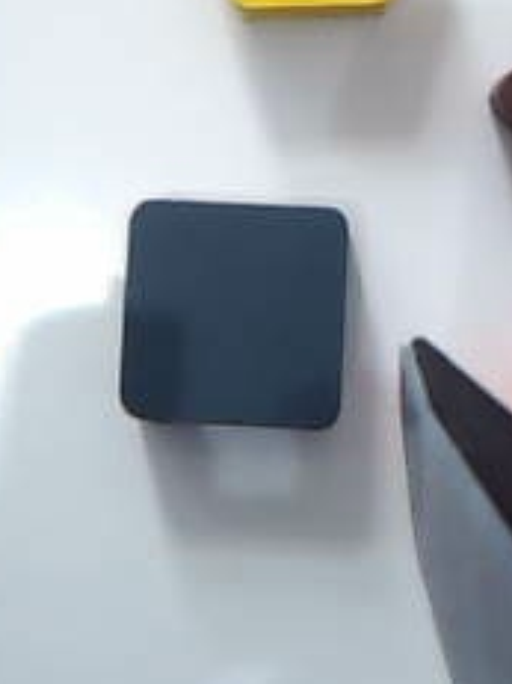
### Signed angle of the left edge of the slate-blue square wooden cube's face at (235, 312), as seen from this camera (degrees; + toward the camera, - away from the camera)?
-5

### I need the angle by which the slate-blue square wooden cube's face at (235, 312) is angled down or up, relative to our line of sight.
Down by 4°.

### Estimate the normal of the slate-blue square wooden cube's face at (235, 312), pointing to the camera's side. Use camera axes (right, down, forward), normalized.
x=-0.07, y=0.10, z=-0.99

